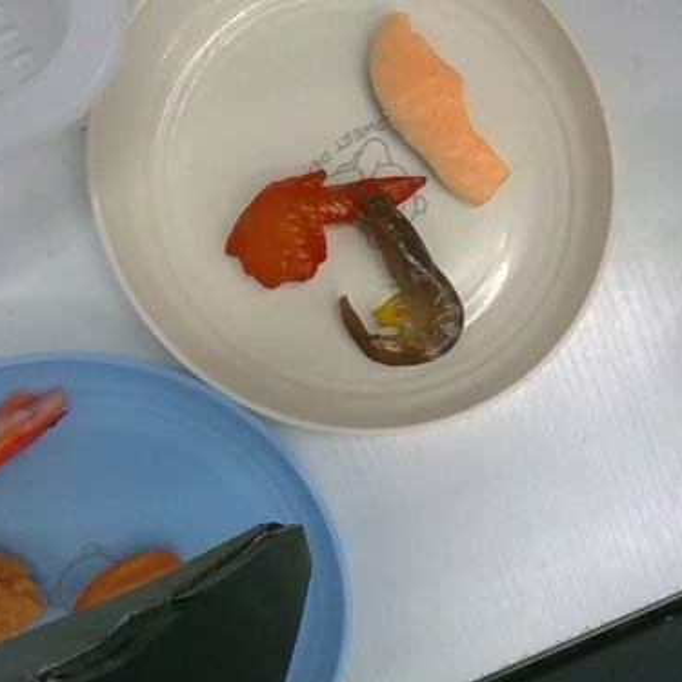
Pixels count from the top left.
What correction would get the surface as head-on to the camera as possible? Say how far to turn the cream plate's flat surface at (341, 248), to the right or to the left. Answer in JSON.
{"turn": "right", "degrees": 3}
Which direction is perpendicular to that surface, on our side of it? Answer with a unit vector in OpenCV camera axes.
(-0.05, -0.06, -1.00)
